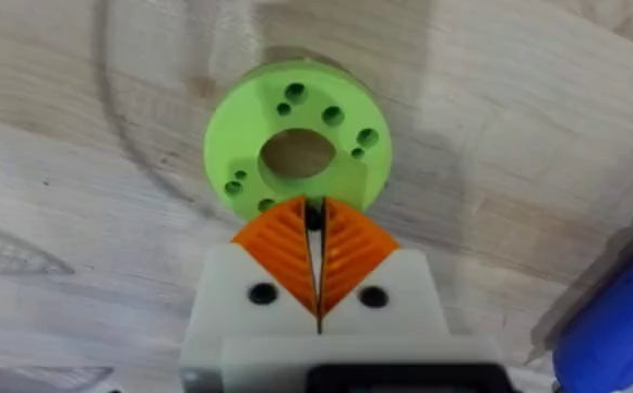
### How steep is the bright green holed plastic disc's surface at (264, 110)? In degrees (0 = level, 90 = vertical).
1°.

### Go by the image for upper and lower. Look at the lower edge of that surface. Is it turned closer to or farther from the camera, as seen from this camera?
Farther.

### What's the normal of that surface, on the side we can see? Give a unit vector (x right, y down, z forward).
[0.03, 0.54, -0.84]

